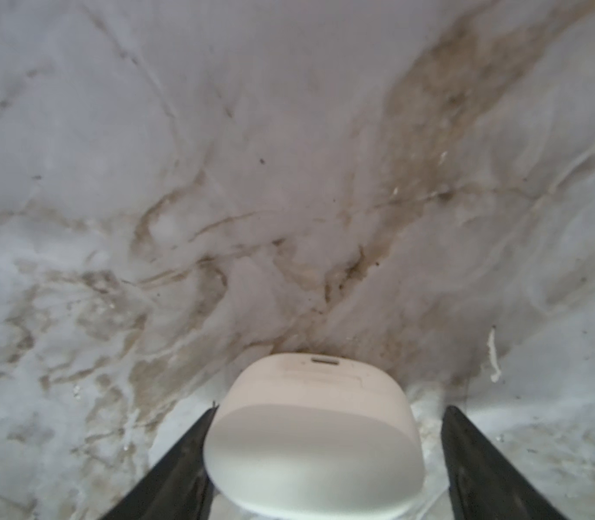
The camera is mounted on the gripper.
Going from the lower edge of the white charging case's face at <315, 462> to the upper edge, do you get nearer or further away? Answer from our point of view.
nearer

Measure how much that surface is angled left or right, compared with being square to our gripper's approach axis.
3° left

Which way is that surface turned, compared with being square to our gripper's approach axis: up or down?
up

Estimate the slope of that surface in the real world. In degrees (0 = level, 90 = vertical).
6°

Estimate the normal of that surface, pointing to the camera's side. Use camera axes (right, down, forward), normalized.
(-0.16, 0.24, -0.96)

